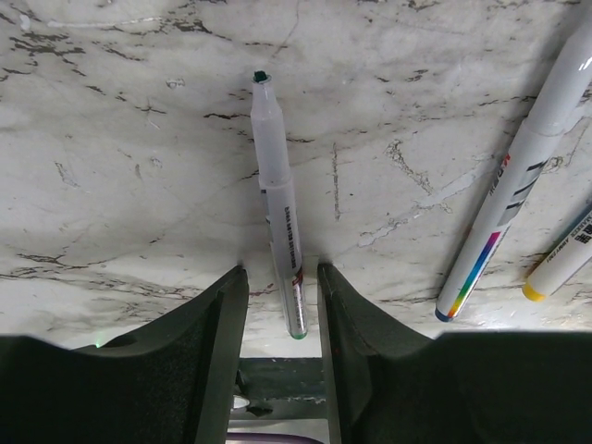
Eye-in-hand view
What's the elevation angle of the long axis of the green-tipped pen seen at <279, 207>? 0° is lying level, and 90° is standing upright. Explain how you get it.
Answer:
Ends: upper <259, 70>; lower <299, 339>
Axis, lower to upper (right, down, forward): (-0.08, -0.70, -0.71)
Up: (0.00, 0.74, -0.68)
Result: 2 deg
